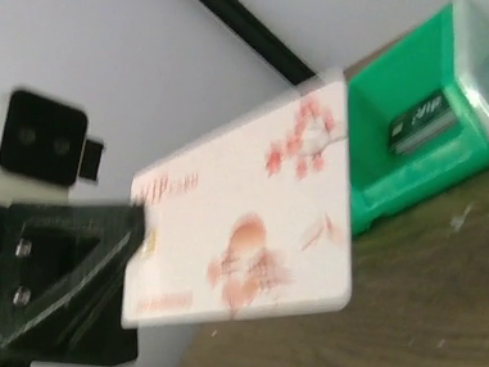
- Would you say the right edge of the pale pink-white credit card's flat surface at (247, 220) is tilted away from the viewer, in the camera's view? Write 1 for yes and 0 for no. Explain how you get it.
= Normal (right, down, forward): [-0.69, -0.31, -0.66]
Result: 0
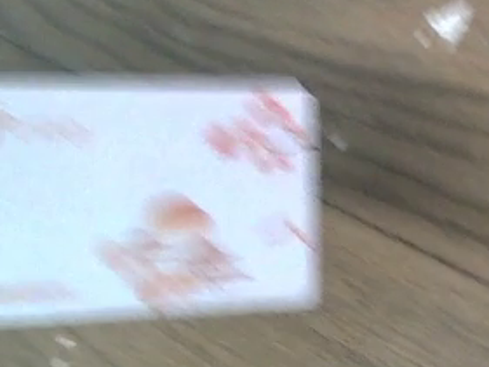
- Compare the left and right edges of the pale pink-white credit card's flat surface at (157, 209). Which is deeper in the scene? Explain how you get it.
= Normal (right, down, forward): [-0.16, -0.25, -0.95]
Result: the left edge
